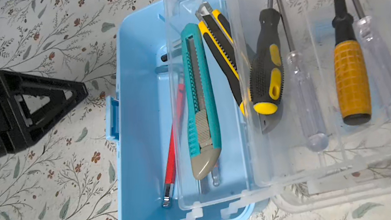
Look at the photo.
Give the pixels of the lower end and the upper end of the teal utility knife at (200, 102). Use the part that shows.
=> (209, 178) and (191, 23)
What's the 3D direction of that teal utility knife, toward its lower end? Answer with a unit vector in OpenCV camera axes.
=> (0.10, 0.90, -0.43)
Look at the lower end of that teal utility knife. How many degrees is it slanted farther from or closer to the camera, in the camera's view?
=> Closer by 29°.
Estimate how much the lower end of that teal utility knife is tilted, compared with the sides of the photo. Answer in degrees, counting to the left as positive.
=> -7
